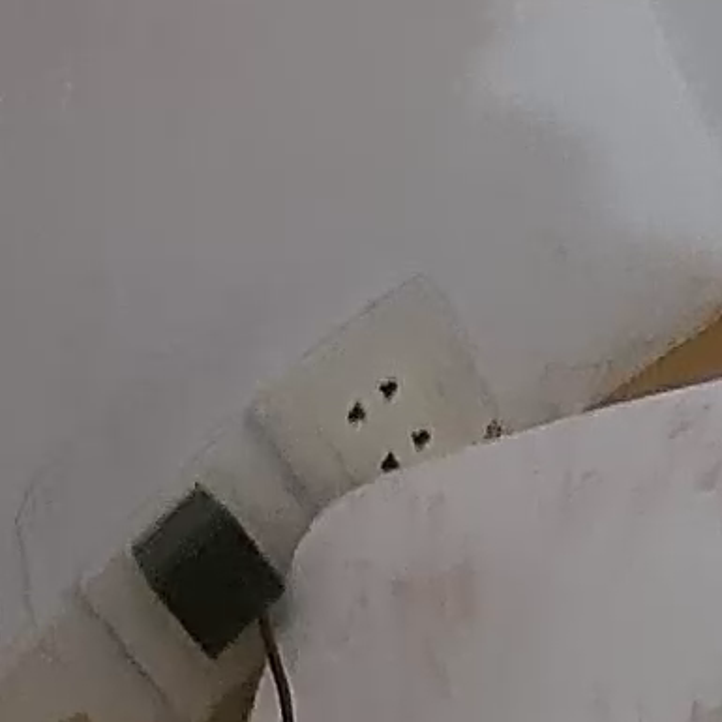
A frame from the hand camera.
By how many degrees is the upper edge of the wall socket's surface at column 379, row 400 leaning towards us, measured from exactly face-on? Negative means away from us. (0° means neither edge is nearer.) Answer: -1
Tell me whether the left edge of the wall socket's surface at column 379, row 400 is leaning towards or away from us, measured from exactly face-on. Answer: Towards.
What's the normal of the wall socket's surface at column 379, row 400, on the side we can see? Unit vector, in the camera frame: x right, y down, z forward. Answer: [0.21, -0.05, -0.98]
